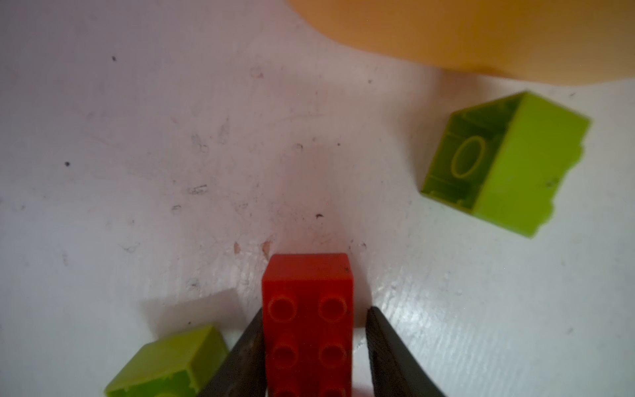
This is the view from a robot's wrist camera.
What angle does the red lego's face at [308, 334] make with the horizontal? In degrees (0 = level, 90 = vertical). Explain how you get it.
Normal (right, down, forward): x=0.00, y=0.13, z=-0.99
Up: x=0.00, y=0.19, z=-0.98
Result: 4°
